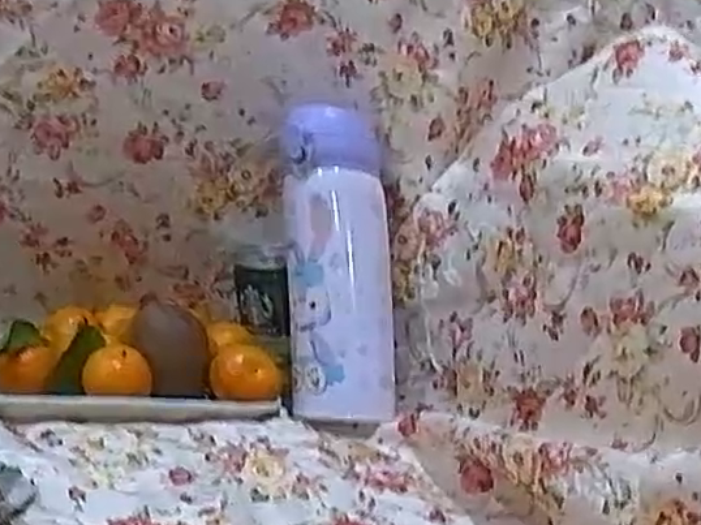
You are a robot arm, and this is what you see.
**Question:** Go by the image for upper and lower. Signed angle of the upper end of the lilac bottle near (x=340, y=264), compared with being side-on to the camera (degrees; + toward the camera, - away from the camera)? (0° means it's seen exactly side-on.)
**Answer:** -8

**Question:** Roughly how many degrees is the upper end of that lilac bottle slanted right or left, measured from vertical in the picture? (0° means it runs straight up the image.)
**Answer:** Left by 4 degrees.

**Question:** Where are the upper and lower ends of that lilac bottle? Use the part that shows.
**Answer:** (x=324, y=102) and (x=344, y=428)

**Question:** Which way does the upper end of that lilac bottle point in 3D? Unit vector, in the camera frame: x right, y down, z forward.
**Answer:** x=-0.01, y=-0.99, z=0.15

